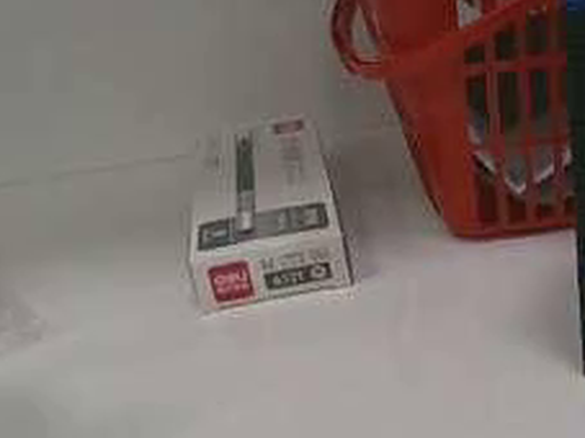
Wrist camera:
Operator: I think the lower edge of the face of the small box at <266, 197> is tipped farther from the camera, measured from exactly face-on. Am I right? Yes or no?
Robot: No
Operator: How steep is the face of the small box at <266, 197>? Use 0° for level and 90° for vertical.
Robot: 0°
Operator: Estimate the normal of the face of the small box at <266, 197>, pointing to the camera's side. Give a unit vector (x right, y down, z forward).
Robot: [-0.18, -0.90, -0.39]
